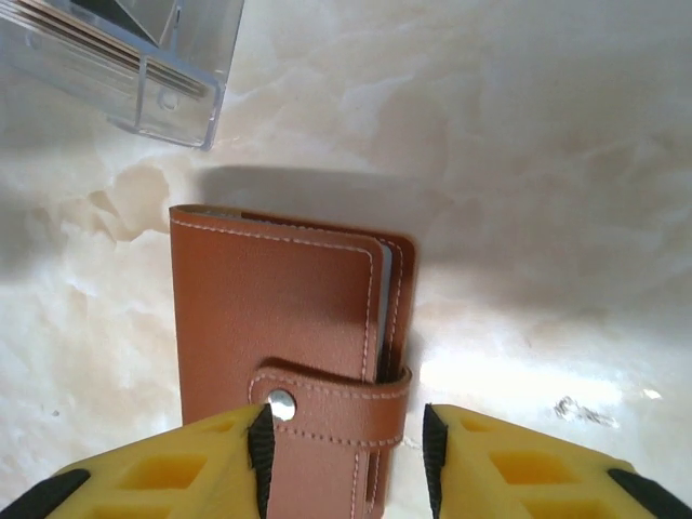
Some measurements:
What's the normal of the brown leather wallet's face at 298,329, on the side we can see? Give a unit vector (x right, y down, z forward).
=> (-0.36, 0.24, -0.90)
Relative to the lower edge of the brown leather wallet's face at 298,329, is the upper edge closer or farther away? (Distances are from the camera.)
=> closer
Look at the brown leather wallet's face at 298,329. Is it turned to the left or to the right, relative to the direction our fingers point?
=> to the left
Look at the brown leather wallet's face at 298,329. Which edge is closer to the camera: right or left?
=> the right edge
